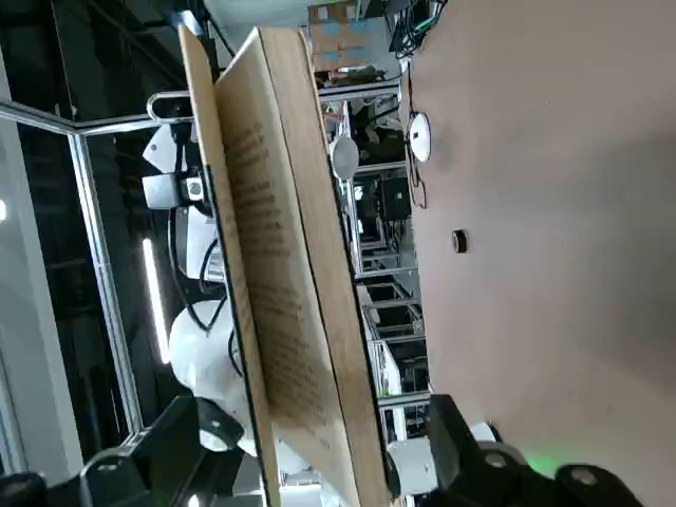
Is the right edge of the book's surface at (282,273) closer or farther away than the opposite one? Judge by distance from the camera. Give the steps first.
Normal (right, down, forward): [-0.80, 0.23, -0.55]
Result: Closer.
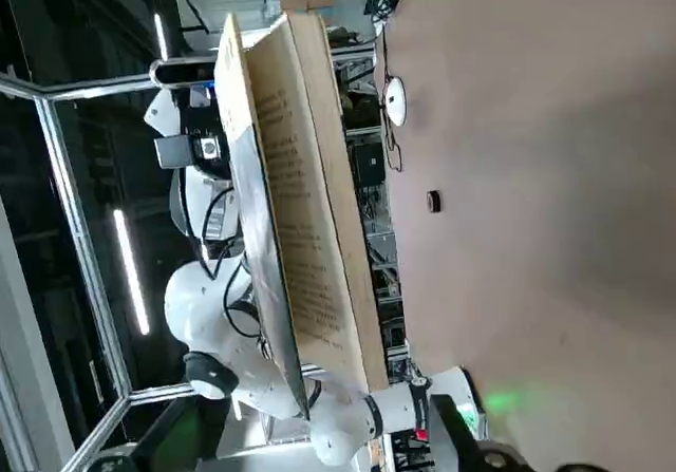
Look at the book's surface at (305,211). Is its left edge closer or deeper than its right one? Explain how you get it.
Normal (right, down, forward): [-0.85, 0.25, -0.47]
Result: Deeper.
